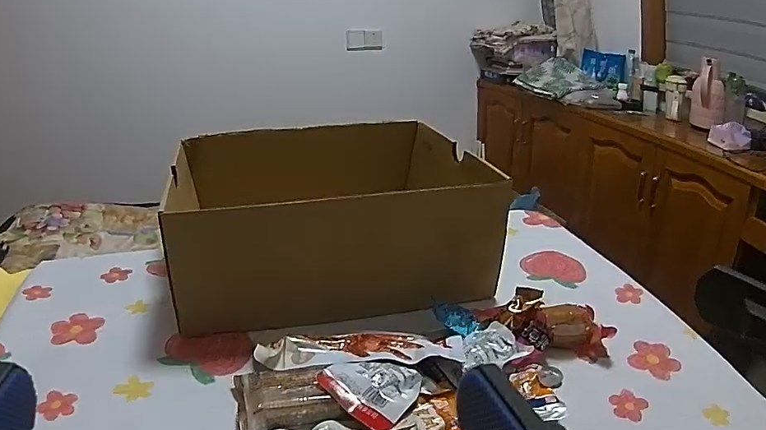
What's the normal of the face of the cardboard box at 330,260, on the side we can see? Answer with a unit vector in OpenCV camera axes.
x=0.30, y=0.43, z=-0.85

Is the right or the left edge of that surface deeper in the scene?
Right

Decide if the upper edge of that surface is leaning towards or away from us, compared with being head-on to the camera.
Towards

